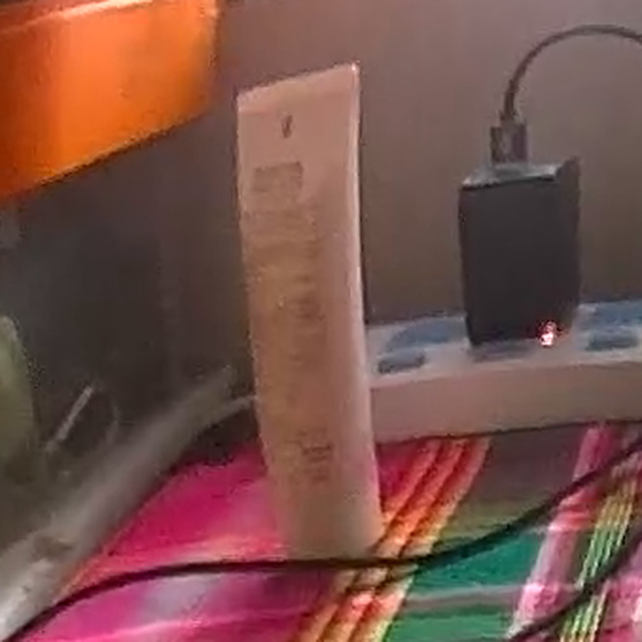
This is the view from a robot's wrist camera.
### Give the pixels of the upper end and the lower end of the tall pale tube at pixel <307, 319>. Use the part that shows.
<303, 74> and <335, 565>

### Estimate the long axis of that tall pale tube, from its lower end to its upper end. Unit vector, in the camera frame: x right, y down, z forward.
(-0.15, -0.98, -0.15)

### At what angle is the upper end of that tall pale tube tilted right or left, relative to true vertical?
3° right

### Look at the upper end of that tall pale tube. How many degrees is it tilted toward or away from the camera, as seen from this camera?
9° toward the camera

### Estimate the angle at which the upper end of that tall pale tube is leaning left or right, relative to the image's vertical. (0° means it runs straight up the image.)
4° left

